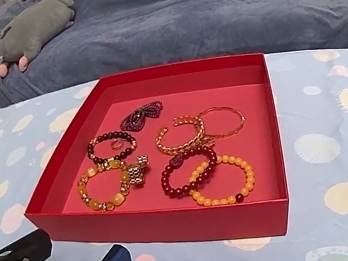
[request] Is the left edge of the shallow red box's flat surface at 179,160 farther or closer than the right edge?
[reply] farther
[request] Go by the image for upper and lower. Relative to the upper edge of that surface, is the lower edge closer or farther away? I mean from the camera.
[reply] closer
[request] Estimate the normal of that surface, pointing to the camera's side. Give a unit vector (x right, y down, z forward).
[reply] (-0.26, -0.76, -0.60)
